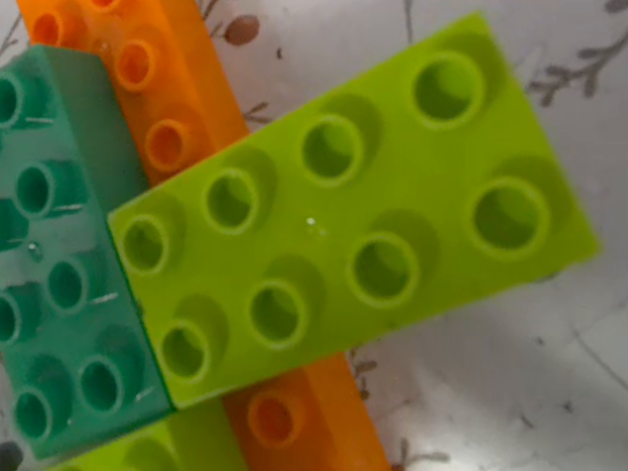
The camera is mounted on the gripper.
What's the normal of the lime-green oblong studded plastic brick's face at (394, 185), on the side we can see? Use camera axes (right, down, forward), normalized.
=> (-0.30, 0.18, -0.94)
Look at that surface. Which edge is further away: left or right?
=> the left edge
